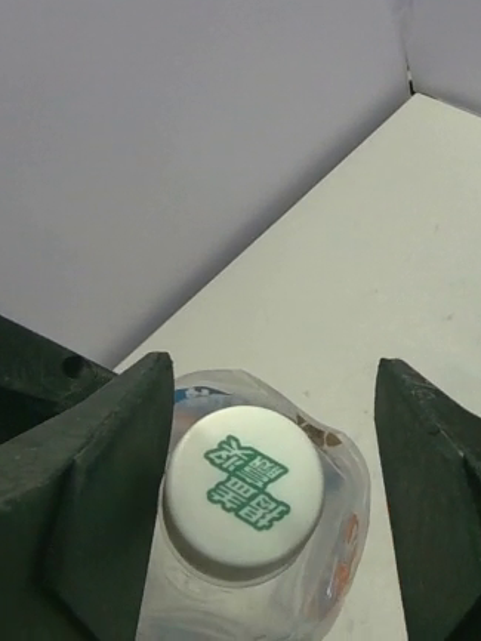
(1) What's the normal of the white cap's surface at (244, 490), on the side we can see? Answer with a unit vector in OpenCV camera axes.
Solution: [0.03, -0.43, -0.90]
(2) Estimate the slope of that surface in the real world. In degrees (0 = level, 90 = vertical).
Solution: 23°
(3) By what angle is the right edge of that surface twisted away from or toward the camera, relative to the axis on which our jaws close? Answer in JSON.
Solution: {"direction": "away", "degrees": 5}
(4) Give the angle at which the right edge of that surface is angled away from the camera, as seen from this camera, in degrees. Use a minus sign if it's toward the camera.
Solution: 2
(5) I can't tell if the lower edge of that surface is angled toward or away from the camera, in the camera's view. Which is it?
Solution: Toward
